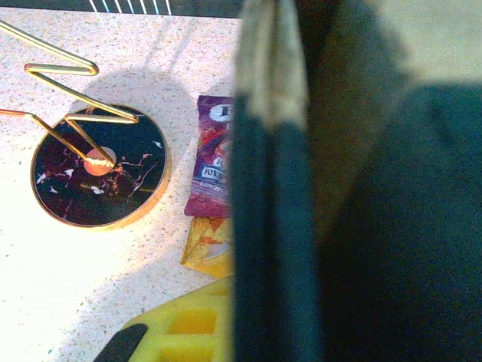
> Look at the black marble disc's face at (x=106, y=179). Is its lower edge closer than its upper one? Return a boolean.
True
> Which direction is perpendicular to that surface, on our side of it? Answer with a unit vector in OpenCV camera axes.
[0.01, -0.33, -0.94]
